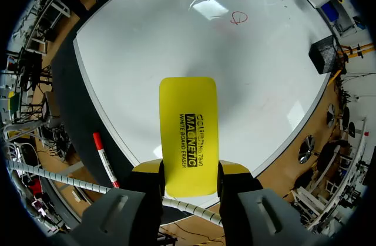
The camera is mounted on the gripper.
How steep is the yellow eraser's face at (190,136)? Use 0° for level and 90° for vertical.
9 degrees

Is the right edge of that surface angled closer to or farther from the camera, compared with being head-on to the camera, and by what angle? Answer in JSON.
{"direction": "farther", "degrees": 3}

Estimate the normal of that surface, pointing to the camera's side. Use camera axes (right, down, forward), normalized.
[0.04, 0.01, -1.00]

